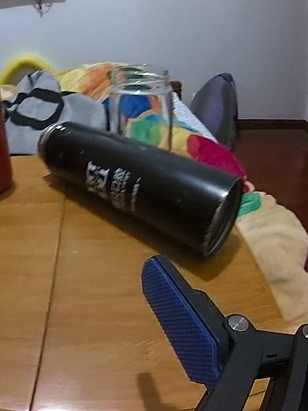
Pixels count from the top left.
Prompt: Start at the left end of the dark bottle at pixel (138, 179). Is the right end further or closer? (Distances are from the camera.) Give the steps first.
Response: Ends: right (233, 224); left (39, 137)
Axis, left to right (right, down, forward): x=0.80, y=0.39, z=-0.45
Result: Closer.

